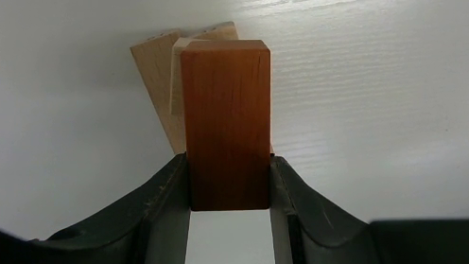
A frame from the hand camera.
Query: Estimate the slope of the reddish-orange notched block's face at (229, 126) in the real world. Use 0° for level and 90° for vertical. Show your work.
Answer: Normal (right, down, forward): (0.02, 0.35, -0.94)
Up: (0.05, 0.38, -0.93)
Result: 3 degrees.
